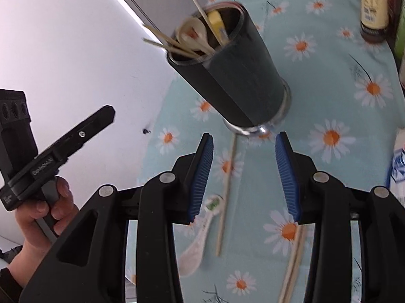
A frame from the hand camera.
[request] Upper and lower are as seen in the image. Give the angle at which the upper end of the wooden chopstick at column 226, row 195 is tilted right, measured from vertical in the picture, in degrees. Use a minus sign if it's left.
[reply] 8
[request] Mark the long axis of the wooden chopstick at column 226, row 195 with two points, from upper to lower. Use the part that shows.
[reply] column 235, row 133 and column 217, row 256
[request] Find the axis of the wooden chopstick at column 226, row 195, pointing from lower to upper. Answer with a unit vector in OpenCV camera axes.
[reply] (0.20, -0.94, 0.27)
